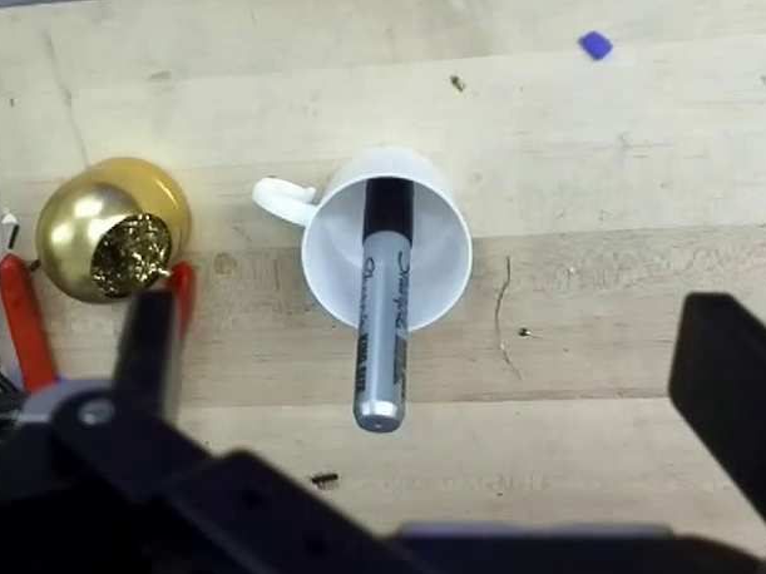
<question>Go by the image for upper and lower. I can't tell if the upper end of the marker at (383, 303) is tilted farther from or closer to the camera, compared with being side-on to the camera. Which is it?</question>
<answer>Farther from the camera.</answer>
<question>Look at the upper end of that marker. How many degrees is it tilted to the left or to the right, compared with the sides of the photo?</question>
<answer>To the right by 3 degrees.</answer>
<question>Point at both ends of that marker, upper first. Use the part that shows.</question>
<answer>(389, 178) and (377, 432)</answer>
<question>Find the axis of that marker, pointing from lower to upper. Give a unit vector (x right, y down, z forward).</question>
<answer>x=0.04, y=-0.83, z=0.55</answer>
